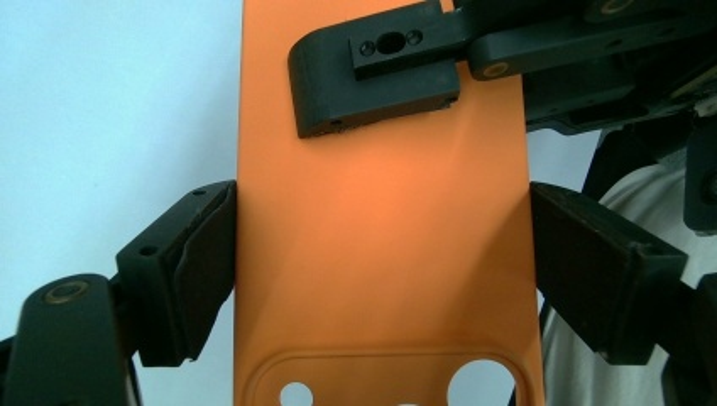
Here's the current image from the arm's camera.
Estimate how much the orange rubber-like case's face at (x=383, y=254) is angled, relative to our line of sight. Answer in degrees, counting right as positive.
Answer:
4
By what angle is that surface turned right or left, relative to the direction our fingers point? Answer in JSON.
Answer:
{"direction": "none", "degrees": 0}
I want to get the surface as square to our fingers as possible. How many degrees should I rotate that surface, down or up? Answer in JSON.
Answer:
{"turn": "down", "degrees": 25}
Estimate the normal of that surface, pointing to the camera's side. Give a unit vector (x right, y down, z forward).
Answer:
(0.01, -0.14, -0.99)
